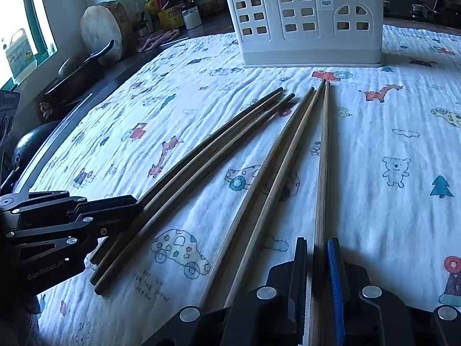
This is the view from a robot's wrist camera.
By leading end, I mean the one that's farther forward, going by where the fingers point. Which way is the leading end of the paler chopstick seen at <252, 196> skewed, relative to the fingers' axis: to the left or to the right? right
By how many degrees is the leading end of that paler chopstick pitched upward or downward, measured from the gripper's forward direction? up by 36 degrees
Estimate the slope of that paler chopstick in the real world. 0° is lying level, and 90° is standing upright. 0 degrees
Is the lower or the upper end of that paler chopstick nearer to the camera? lower
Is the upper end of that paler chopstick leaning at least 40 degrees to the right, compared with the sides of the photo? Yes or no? no
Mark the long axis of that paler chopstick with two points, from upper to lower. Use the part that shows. <312, 88> and <199, 307>
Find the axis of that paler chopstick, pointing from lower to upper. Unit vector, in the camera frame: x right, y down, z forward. (0.46, -0.72, 0.52)
